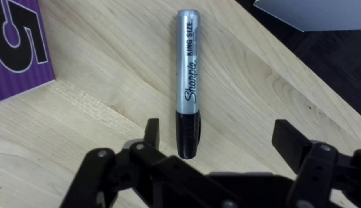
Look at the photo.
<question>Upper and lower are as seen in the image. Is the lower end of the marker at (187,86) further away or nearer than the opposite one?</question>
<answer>Further away</answer>
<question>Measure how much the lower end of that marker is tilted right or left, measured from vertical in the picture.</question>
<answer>0°</answer>
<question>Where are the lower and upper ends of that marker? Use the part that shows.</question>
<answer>(187,159) and (188,9)</answer>
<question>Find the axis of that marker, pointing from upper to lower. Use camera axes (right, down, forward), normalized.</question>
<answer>x=0.01, y=0.96, z=0.29</answer>
